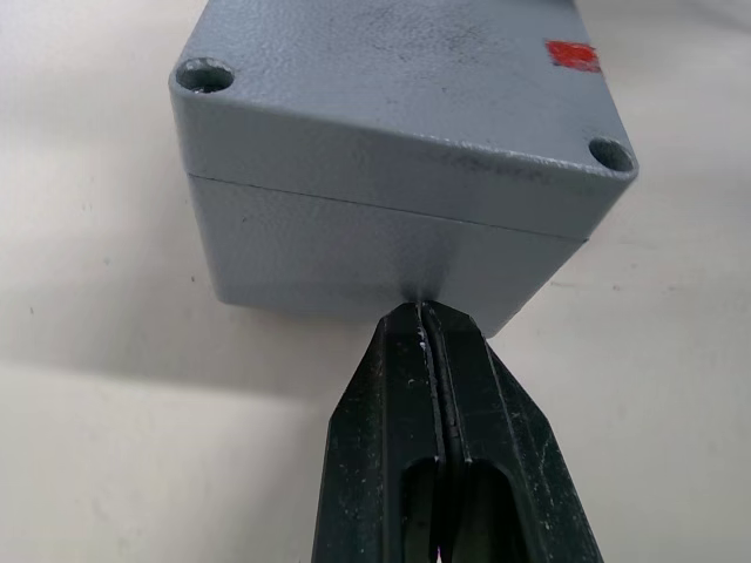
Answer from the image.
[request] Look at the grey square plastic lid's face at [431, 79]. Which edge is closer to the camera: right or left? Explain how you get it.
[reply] Normal (right, down, forward): (0.19, -0.57, -0.80)
Result: left
